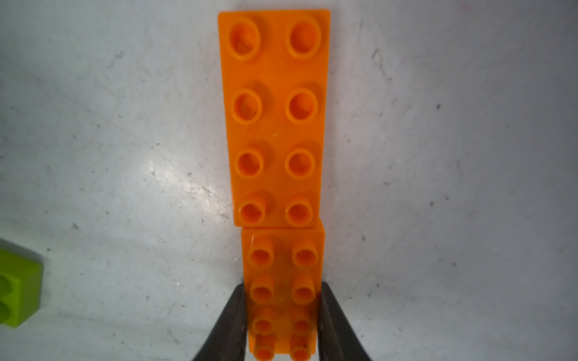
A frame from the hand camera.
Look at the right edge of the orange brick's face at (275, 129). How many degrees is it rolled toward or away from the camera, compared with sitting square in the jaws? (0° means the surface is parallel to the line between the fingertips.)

1 degree toward.

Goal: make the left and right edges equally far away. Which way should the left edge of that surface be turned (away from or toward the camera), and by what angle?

Turn it 3 degrees toward the camera.

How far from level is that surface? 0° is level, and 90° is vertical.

1 degree.

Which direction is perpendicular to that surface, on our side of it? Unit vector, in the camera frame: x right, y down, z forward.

(0.00, 0.30, -0.95)

